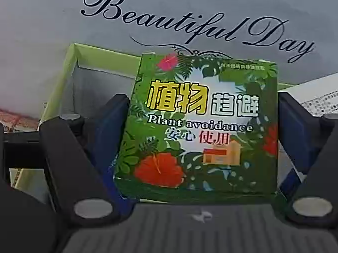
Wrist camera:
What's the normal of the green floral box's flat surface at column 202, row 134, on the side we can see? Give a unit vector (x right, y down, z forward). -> (-0.05, -0.36, -0.93)
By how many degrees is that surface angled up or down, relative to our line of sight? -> 20° up
